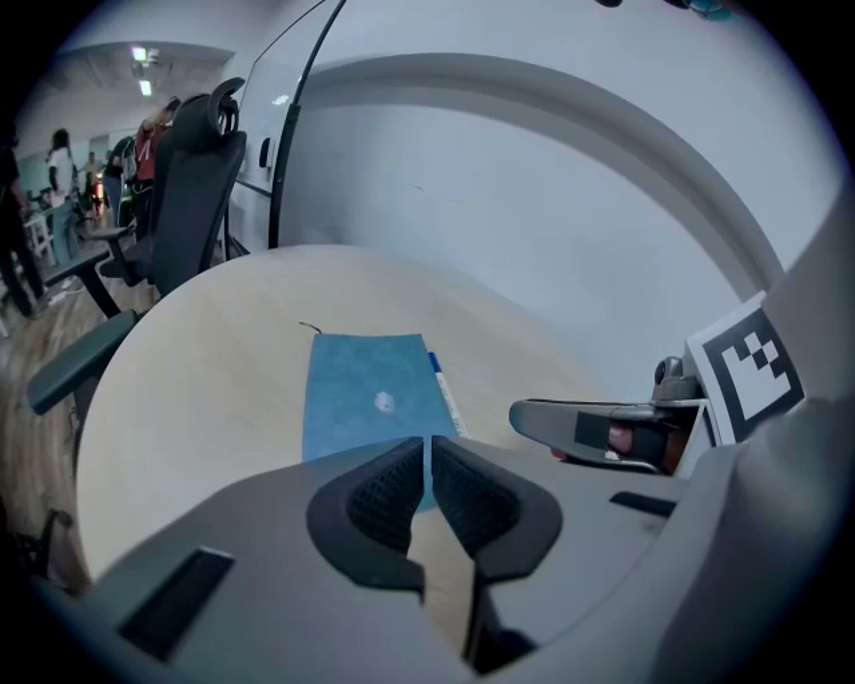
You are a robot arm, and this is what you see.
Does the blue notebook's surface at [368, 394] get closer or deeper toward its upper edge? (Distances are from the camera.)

deeper

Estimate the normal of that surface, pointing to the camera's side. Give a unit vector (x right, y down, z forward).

[0.30, -0.73, -0.62]

